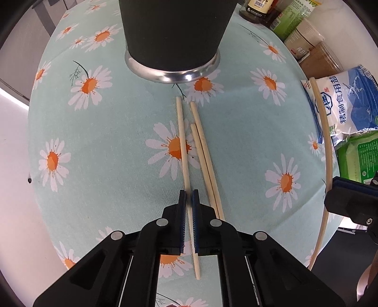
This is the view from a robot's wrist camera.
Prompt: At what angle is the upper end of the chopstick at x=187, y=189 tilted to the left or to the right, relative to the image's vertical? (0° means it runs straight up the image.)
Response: left by 6°

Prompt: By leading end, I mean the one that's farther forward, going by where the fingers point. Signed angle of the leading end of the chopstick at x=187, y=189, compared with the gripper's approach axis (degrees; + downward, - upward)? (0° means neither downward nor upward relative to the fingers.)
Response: -69

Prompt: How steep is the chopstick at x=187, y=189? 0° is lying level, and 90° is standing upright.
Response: 0°

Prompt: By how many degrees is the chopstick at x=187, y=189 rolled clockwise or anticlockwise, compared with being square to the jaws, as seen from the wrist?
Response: anticlockwise by 6°

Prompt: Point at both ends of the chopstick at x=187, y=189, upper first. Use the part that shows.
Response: x=178, y=96 and x=197, y=279

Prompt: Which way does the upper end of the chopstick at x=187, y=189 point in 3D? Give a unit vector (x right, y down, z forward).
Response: [-0.10, -0.99, 0.12]

